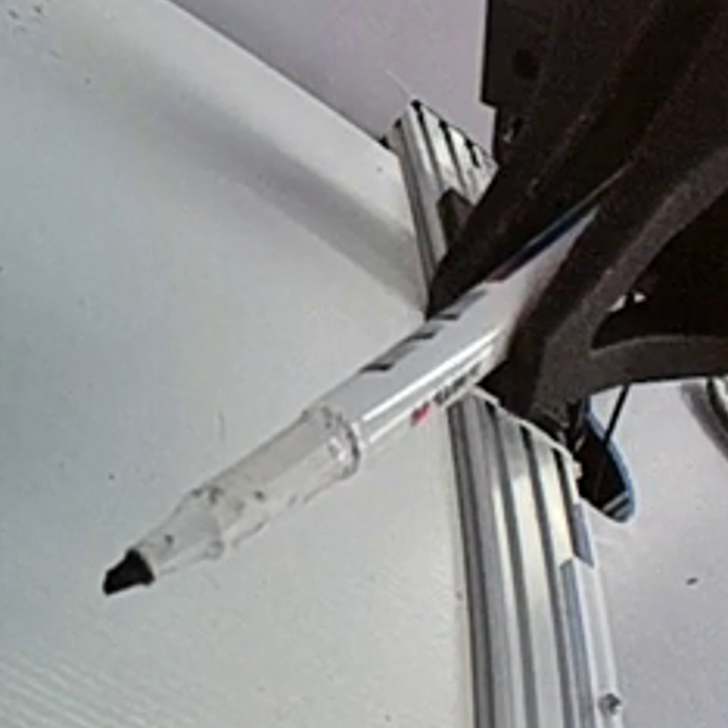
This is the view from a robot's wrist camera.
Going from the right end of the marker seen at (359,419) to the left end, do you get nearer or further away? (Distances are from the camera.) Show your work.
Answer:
Ends: left (105,595); right (599,223)
Axis, right to left (right, down, forward): (-0.65, 0.44, -0.62)
Result: nearer
